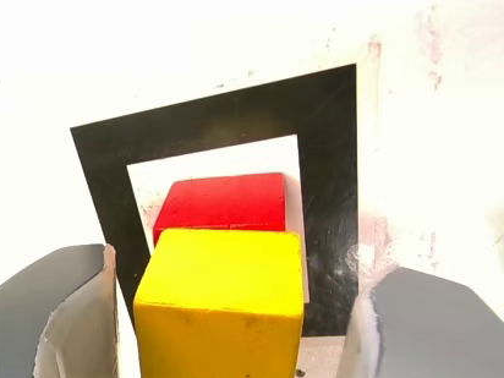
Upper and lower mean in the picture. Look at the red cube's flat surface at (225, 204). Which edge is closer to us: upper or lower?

the lower edge

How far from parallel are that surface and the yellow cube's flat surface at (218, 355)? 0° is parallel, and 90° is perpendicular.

79 degrees

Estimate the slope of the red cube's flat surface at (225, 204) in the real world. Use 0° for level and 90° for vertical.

89 degrees

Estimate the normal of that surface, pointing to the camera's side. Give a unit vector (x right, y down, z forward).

x=-0.05, y=-0.91, z=-0.41

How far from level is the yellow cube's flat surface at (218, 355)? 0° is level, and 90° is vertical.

10 degrees

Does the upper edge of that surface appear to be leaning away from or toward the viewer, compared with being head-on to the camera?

toward

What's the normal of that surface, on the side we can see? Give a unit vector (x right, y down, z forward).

x=-0.06, y=0.23, z=-0.97

